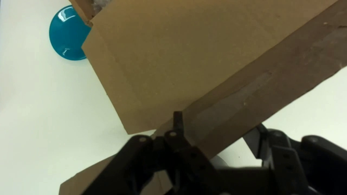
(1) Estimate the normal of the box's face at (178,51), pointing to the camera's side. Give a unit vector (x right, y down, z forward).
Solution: (-0.30, -0.05, -0.95)
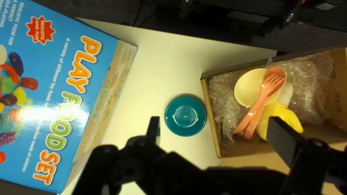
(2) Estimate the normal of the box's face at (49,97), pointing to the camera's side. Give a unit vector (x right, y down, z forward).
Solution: (0.04, 0.20, -0.98)
